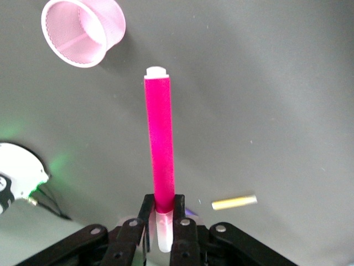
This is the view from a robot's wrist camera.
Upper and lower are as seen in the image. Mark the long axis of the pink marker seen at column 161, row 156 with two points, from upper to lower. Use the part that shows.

column 156, row 66 and column 167, row 251

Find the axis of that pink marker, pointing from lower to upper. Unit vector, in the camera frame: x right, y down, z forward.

[-0.03, -0.95, -0.32]

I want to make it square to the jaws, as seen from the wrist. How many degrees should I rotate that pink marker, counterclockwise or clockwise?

0°.

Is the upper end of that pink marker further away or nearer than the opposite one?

Nearer.

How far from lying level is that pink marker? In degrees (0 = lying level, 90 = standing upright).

19°.

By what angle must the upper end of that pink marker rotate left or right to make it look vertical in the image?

Turn it 3° right.

